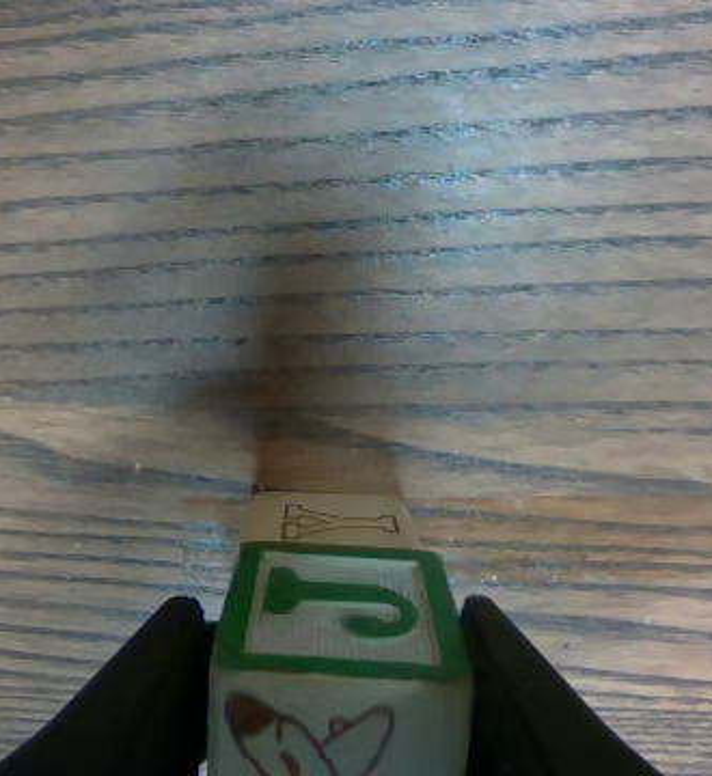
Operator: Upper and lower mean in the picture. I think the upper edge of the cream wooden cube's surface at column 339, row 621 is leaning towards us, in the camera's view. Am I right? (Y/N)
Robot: N
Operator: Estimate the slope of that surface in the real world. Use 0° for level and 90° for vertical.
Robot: 83°
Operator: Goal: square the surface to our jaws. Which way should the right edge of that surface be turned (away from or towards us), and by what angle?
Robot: turn it 2° towards us
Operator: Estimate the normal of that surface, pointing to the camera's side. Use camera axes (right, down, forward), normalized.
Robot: x=0.07, y=-0.96, z=-0.27
